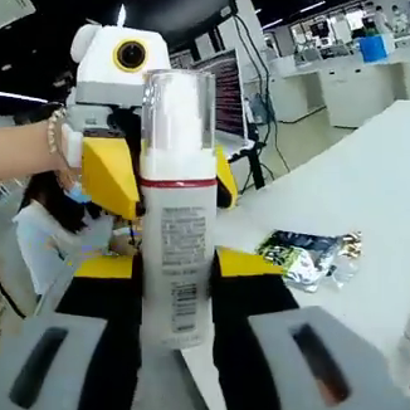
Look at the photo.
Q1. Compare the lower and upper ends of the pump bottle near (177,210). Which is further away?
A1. Lower

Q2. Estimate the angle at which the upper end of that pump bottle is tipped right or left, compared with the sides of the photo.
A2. 1 deg right

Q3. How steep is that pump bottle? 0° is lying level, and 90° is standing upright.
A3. 62 deg

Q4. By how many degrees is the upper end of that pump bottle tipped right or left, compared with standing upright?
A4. 23 deg right

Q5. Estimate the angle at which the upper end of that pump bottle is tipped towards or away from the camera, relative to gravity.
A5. 17 deg away

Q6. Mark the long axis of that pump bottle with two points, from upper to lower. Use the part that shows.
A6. (180,69) and (174,349)

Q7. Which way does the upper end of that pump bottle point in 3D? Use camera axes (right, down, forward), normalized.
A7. (0.02, -0.99, -0.11)

